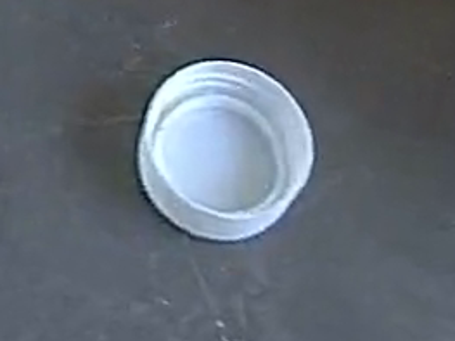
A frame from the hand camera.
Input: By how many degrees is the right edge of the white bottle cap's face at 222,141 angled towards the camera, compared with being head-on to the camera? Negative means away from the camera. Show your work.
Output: Normal (right, down, forward): [0.24, -0.30, -0.92]
Result: -14
